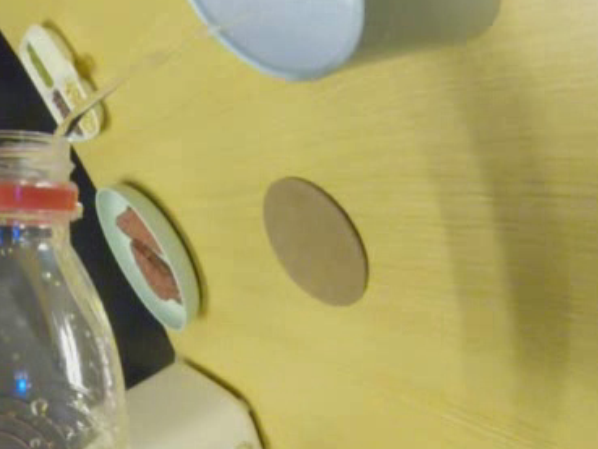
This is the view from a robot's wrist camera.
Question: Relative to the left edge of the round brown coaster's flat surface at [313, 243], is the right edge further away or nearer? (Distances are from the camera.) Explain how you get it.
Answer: Normal (right, down, forward): [-0.78, 0.35, -0.53]
Result: nearer

